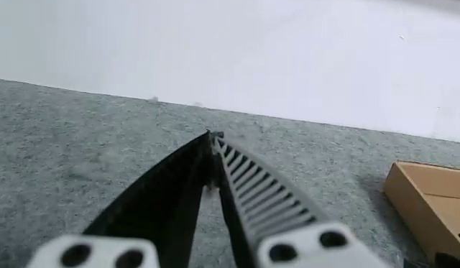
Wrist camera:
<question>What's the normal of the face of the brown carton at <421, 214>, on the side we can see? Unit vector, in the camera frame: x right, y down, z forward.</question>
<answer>[-0.99, -0.11, -0.10]</answer>
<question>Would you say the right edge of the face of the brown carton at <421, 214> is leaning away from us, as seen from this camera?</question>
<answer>no</answer>
